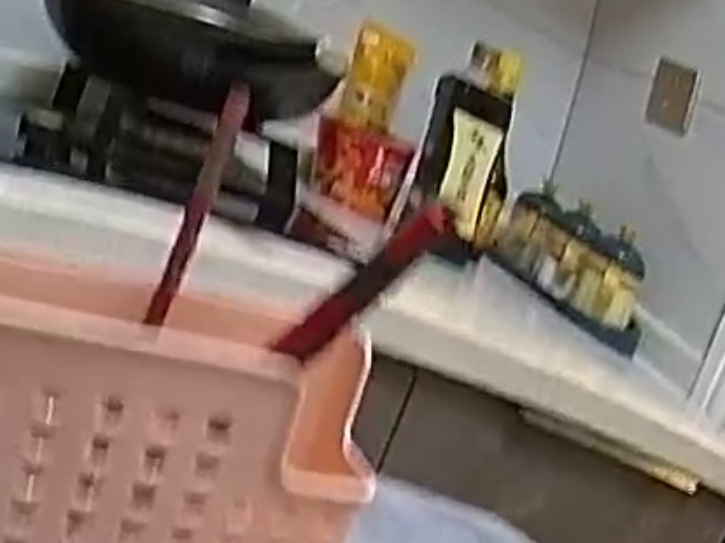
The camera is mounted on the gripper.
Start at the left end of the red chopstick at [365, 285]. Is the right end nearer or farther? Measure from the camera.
nearer
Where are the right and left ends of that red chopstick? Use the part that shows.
[446, 209] and [281, 361]
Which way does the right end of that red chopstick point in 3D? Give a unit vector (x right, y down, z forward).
x=0.72, y=-0.65, z=-0.24
